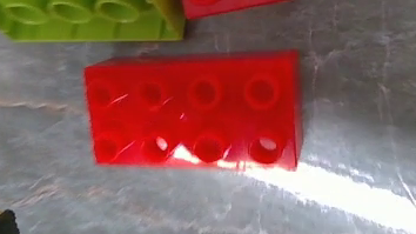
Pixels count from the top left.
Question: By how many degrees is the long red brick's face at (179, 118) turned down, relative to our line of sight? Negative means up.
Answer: 17

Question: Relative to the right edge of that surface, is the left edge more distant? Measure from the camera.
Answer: yep

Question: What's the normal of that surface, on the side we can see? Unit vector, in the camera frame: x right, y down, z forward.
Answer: [-0.29, 0.27, -0.92]

